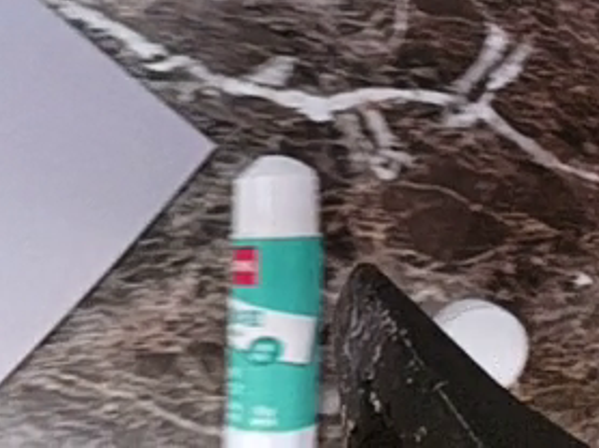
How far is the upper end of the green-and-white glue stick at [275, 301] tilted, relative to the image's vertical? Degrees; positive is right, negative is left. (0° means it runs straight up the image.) 1
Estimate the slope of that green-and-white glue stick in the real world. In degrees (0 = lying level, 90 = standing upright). 2°
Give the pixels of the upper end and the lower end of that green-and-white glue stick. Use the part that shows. [274, 155] and [270, 447]
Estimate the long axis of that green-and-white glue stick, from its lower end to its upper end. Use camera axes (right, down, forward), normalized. [-0.03, -1.00, 0.05]
